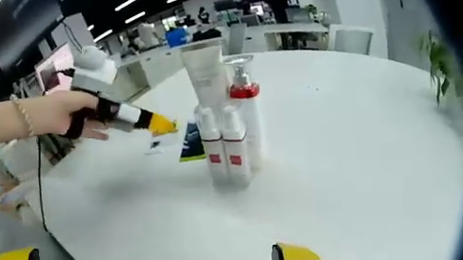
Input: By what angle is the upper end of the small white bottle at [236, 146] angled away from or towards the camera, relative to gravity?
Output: away from the camera by 5 deg
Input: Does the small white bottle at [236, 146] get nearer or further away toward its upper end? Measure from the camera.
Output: nearer
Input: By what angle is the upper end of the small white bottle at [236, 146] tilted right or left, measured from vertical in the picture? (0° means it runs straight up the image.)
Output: left by 10 deg
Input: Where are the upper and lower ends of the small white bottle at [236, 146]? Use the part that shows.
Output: [228, 105] and [242, 186]
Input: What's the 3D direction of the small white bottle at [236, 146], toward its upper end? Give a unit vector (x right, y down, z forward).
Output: x=-0.18, y=-0.89, z=-0.43
